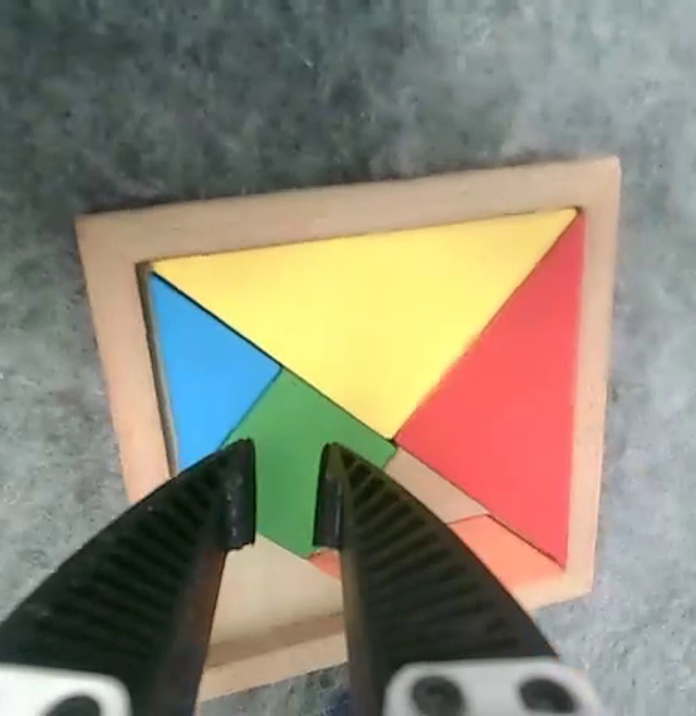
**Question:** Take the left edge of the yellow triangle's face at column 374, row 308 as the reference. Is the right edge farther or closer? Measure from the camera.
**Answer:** Farther.

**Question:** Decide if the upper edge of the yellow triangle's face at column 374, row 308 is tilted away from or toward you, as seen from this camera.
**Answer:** Toward me.

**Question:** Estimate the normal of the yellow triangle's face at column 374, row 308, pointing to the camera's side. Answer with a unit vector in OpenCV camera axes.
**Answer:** [0.30, 0.28, -0.91]

